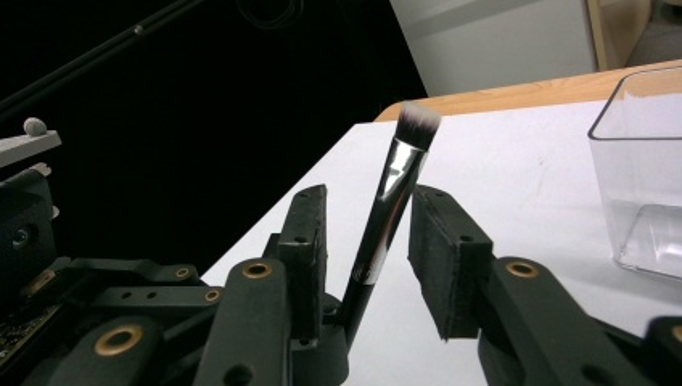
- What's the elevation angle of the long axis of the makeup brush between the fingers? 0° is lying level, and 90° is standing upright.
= 46°.
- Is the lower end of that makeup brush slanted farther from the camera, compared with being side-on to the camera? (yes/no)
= Yes.
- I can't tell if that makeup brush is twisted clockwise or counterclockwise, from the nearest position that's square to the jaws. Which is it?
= CW.
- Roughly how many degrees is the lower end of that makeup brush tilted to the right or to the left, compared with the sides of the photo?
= 20° left.
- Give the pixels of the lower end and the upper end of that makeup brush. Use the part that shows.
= column 338, row 344 and column 426, row 106
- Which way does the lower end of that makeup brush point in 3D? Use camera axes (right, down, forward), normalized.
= [-0.25, 0.86, 0.44]
